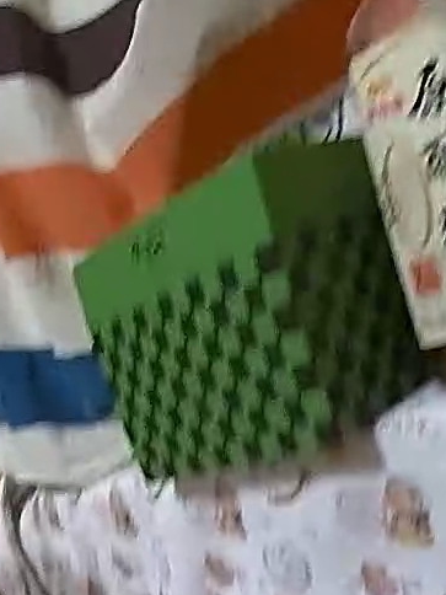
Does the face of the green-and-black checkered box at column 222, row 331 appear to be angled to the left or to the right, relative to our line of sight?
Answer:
left
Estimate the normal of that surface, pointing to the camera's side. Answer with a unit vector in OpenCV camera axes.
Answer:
[-0.70, 0.27, -0.66]
